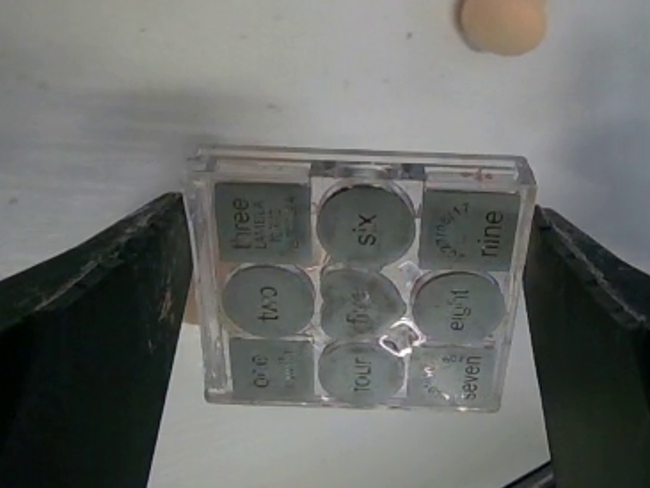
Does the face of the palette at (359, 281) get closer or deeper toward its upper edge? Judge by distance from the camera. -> closer
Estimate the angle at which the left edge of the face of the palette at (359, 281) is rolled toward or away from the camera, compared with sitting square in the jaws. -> 4° toward the camera
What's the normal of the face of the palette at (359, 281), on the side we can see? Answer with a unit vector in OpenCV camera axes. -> (-0.01, 0.57, -0.82)
